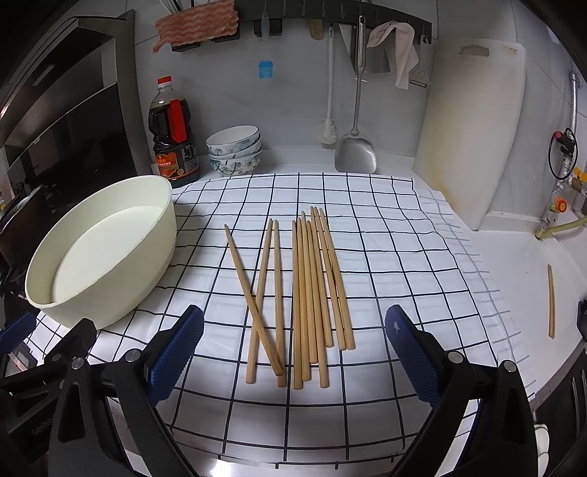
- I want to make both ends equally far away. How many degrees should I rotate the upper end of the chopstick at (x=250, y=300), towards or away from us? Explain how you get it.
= Ends: upper (x=225, y=224); lower (x=280, y=375)
Axis, lower to upper (right, down, forward): x=-0.39, y=-0.58, z=0.71
Result: Turn it 42 degrees towards us.
